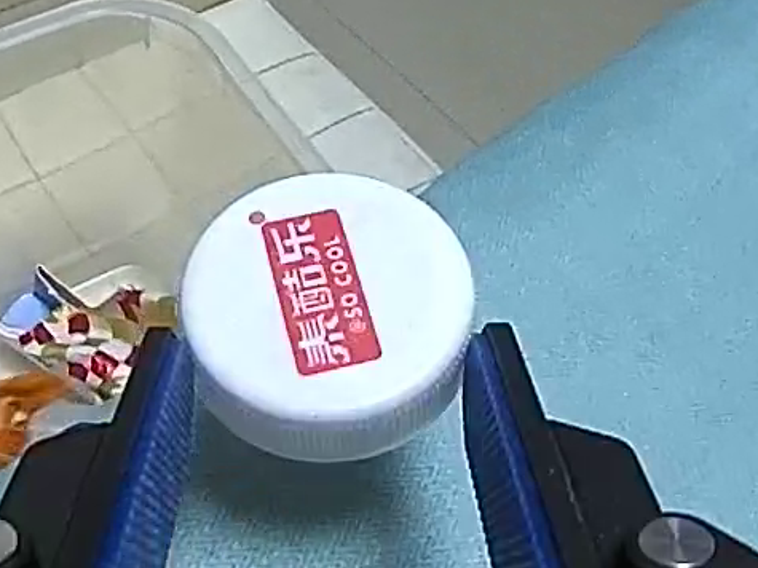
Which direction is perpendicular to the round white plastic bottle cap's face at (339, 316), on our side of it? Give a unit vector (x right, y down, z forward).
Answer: (-0.01, -0.49, -0.87)
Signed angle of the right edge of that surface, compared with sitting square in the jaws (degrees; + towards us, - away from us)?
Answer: 3
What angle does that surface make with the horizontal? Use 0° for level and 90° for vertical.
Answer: 10 deg
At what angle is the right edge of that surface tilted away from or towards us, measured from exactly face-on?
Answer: towards by 3 deg
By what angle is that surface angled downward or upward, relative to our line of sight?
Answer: up by 28 deg
